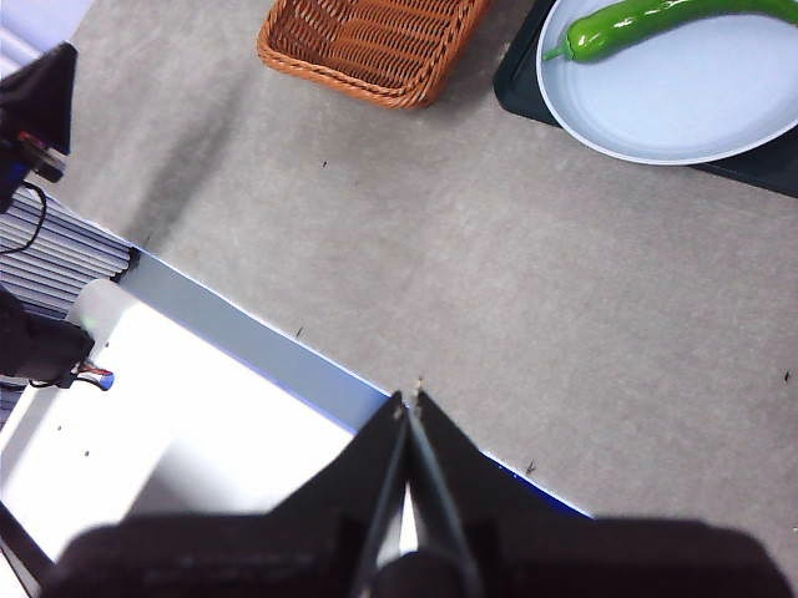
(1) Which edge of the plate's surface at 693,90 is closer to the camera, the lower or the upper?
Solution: lower
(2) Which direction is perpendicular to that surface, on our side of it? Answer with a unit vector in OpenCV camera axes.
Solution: (-0.41, -0.26, -0.87)
